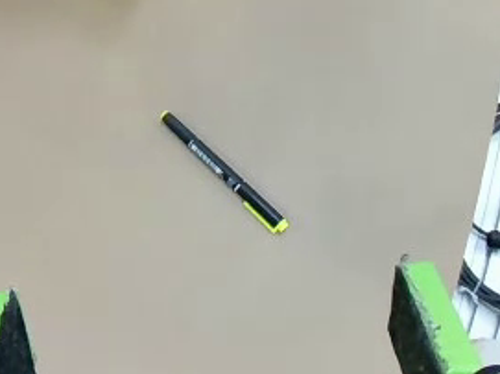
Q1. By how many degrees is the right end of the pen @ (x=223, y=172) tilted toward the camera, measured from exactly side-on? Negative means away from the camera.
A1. 12

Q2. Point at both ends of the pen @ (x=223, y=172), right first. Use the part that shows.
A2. (x=284, y=230) and (x=162, y=113)

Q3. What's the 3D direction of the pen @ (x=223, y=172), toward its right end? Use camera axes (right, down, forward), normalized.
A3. (0.72, 0.68, -0.16)

